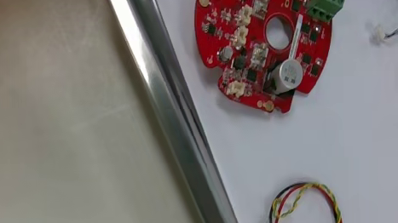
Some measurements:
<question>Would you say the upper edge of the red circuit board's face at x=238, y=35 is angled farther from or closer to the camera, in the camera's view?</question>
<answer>farther</answer>
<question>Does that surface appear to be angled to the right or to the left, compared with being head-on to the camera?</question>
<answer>right</answer>
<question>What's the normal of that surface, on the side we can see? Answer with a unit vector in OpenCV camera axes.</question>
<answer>x=0.28, y=-0.18, z=-0.94</answer>
